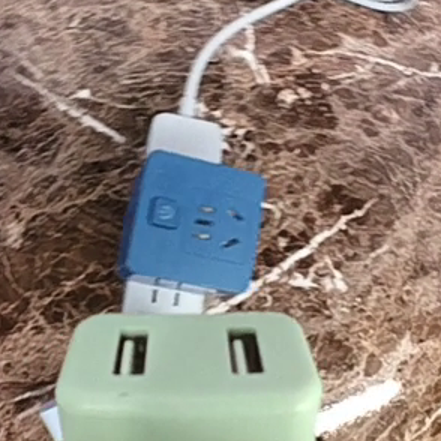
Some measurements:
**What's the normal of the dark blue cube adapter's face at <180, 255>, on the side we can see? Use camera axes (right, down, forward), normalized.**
[0.28, -0.16, -0.95]

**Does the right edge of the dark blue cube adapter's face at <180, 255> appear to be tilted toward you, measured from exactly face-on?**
no

